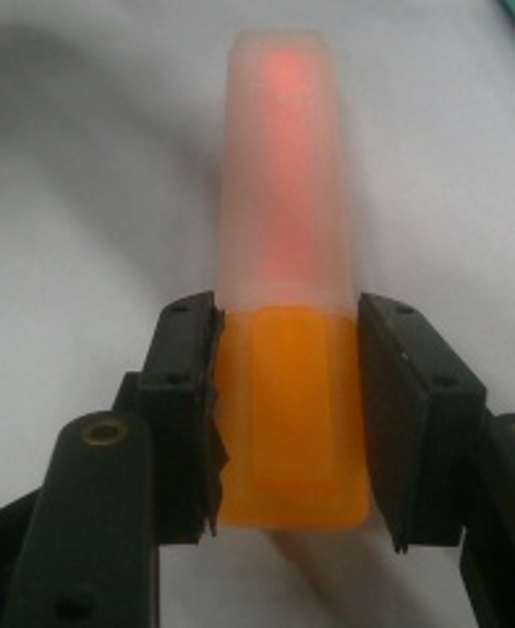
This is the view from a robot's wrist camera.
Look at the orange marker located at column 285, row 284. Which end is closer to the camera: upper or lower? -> Lower.
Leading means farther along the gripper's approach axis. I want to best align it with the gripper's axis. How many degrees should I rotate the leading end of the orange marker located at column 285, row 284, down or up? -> Turn it 42 degrees down.
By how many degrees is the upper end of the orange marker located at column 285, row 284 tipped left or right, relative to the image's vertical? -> 1 degree left.
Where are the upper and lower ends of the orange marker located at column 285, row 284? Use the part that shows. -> column 280, row 32 and column 290, row 527
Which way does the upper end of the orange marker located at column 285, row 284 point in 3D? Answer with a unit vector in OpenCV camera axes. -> x=0.01, y=-0.86, z=0.50
